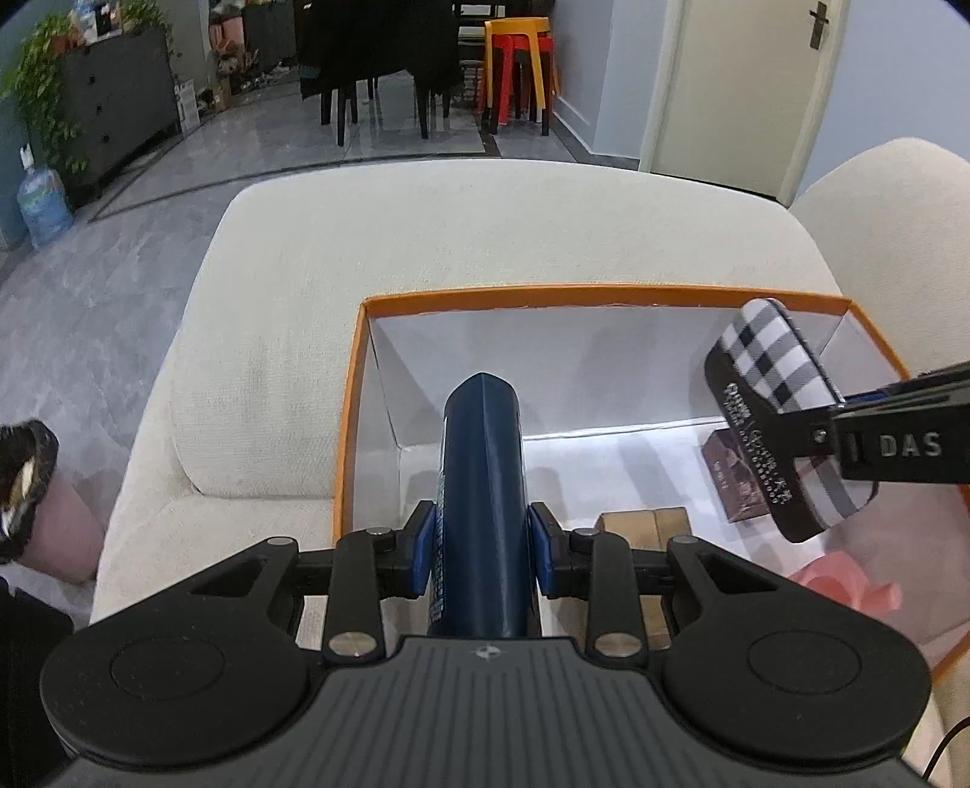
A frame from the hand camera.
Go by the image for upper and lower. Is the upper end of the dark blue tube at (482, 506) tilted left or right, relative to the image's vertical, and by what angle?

0°

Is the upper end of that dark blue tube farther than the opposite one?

yes

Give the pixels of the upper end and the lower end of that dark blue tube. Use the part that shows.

(481, 373) and (484, 638)

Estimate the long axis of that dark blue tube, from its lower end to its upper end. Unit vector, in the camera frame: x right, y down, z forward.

(-0.01, -0.62, 0.78)

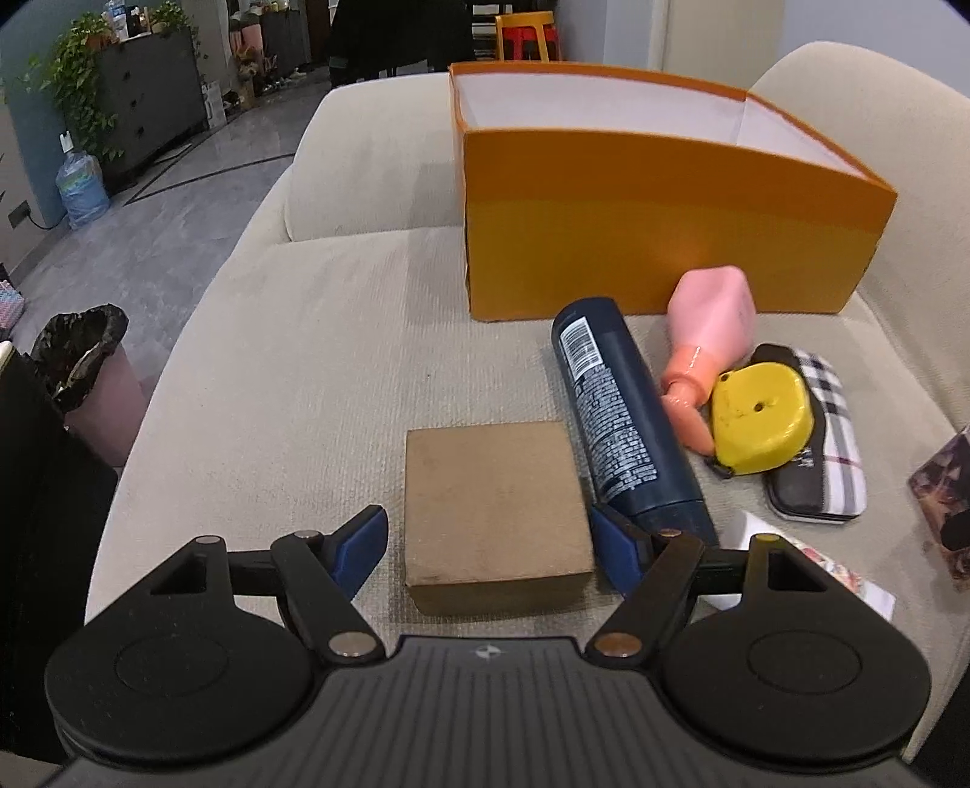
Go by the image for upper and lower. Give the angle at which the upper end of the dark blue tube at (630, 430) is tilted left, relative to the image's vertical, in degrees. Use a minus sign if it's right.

23

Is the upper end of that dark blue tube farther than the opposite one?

yes

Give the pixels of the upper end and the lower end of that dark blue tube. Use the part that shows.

(573, 302) and (680, 560)

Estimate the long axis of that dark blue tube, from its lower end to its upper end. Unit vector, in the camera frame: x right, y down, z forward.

(-0.16, -0.75, 0.65)

